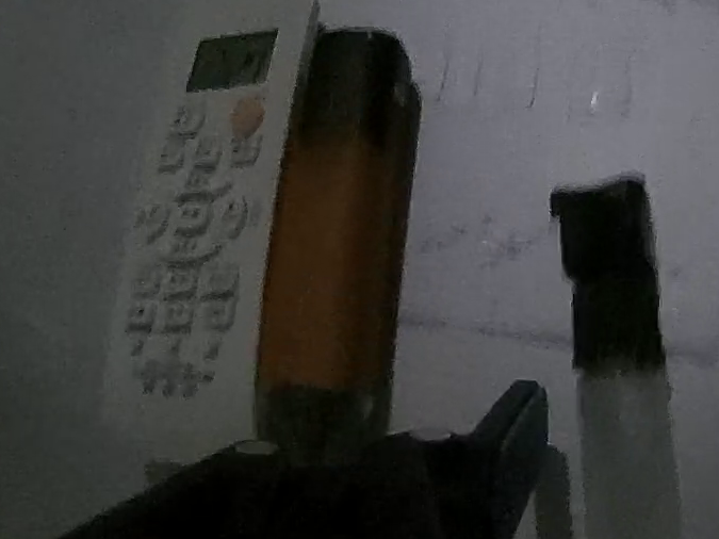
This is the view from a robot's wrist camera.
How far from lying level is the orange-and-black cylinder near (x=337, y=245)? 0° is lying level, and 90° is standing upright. 0 deg
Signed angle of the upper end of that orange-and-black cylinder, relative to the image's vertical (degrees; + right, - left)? 7
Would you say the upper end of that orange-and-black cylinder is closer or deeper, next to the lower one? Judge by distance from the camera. deeper
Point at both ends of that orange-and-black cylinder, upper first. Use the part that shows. (x=373, y=29) and (x=316, y=463)
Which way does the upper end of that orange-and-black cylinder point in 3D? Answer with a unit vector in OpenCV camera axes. (0.12, -0.97, 0.22)
